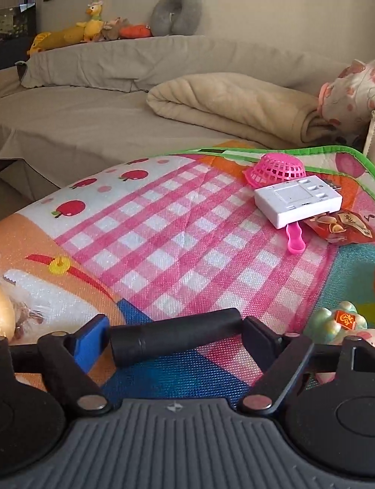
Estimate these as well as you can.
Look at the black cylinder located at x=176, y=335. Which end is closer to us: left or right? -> The left end.
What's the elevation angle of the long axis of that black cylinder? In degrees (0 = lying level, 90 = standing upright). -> 9 degrees.
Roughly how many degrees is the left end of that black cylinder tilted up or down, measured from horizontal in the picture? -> Down by 13 degrees.
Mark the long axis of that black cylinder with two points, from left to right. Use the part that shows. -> x=111, y=349 and x=241, y=318
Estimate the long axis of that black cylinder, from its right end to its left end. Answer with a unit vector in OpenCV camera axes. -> x=-0.89, y=0.09, z=-0.44
